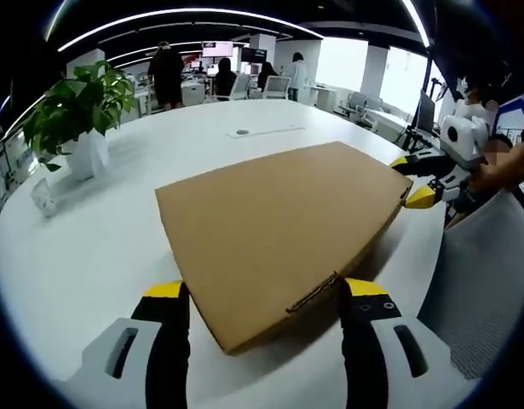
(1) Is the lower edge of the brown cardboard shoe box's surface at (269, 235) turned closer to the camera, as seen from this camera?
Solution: Yes.
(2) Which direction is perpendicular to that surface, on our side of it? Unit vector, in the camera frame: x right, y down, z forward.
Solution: (0.04, -0.74, -0.67)
